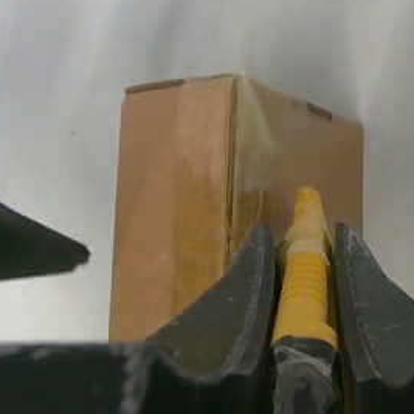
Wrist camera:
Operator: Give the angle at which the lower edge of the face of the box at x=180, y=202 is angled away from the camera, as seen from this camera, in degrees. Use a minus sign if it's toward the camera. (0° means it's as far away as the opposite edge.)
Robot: -7
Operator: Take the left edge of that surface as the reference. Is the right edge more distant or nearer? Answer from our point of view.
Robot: Nearer
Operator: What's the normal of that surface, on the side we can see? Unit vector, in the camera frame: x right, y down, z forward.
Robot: x=-0.63, y=-0.08, z=-0.77
